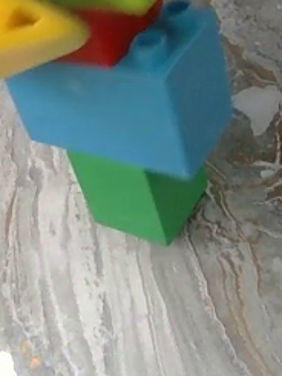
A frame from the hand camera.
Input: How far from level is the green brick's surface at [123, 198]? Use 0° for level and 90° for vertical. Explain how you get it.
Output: Normal (right, down, forward): (-0.51, 0.72, -0.47)
Up: (-0.37, -0.42, -0.82)
Result: 74 degrees.
